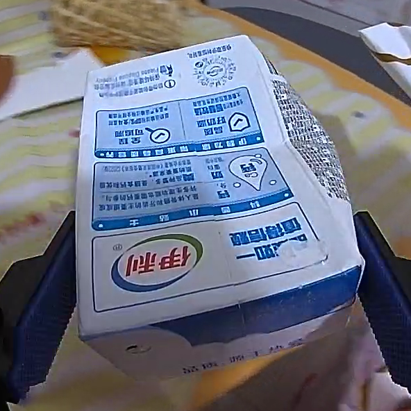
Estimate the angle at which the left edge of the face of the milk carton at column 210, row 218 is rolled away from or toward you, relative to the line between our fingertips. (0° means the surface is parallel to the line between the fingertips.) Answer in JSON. {"direction": "away", "degrees": 4}
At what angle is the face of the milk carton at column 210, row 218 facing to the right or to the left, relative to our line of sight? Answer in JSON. {"direction": "left", "degrees": 5}
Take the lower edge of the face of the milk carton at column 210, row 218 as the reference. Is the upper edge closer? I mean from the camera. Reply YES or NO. NO
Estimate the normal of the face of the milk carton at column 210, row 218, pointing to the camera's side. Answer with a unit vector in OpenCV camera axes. (-0.08, -0.65, -0.75)
